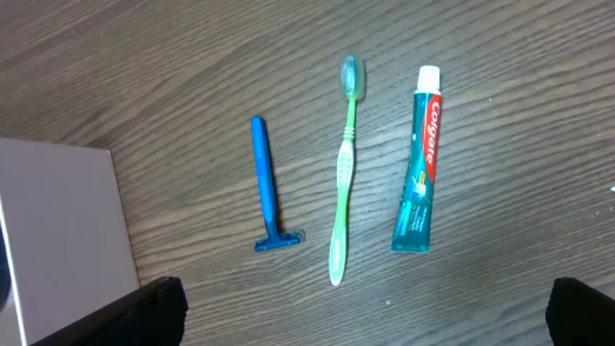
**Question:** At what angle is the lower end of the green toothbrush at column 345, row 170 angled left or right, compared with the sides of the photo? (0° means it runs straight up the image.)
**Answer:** Left by 5°.

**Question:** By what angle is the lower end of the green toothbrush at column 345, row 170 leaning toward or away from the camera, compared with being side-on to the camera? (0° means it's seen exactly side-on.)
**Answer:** Toward by 1°.

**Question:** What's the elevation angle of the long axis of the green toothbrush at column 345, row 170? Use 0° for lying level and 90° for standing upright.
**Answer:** 1°.

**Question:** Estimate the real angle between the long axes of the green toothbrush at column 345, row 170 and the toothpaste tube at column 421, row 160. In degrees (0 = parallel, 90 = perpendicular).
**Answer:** 2°.

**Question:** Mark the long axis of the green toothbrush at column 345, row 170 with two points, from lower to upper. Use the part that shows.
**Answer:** column 334, row 285 and column 355, row 56

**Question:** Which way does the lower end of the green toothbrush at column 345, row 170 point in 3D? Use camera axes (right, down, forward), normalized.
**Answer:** [-0.09, 1.00, 0.00]

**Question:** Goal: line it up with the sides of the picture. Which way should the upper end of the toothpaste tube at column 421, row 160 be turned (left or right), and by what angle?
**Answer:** Turn it left by 6°.

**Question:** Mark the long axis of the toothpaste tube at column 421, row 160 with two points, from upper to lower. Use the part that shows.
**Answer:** column 431, row 66 and column 411, row 253

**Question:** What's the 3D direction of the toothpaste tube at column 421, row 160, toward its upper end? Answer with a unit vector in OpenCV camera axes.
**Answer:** [0.11, -0.99, -0.03]

